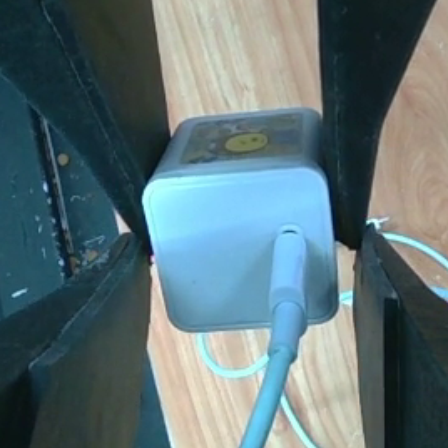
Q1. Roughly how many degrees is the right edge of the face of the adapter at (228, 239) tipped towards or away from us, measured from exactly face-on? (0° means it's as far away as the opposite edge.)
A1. towards us by 4 deg

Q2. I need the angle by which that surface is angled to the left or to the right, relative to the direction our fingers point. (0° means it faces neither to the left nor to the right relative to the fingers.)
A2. 0 deg

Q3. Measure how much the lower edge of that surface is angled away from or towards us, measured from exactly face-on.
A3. away from us by 26 deg

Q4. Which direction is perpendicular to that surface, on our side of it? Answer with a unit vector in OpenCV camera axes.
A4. x=-0.07, y=0.42, z=-0.90

